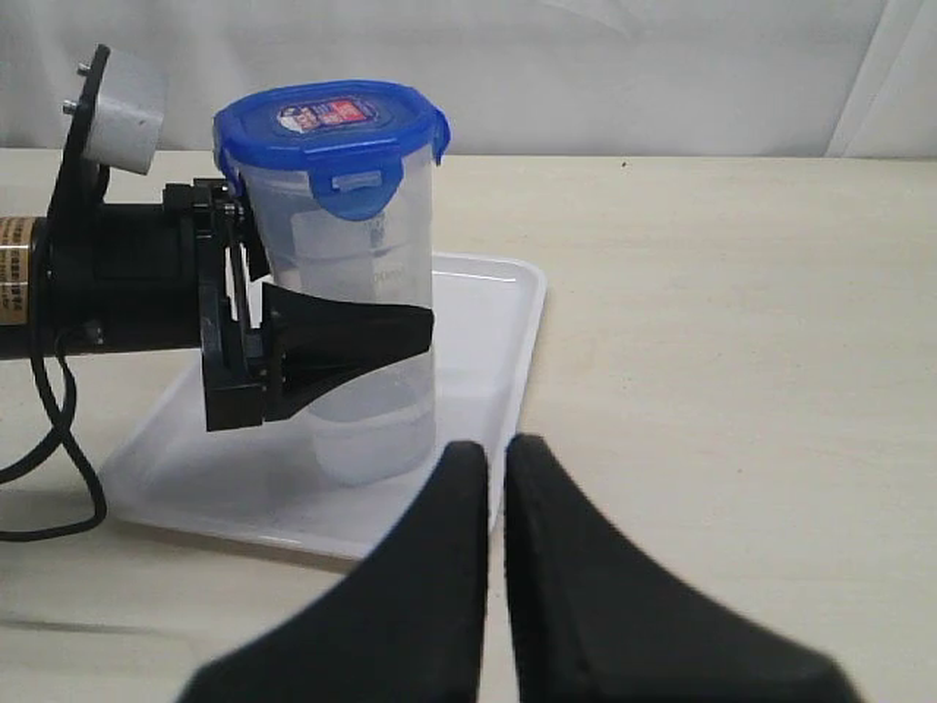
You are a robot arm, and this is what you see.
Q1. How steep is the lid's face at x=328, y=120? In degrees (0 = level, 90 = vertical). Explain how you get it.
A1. Normal (right, down, forward): (-0.03, -0.78, -0.62)
Up: (0.00, -0.79, -0.61)
Result: 2 degrees

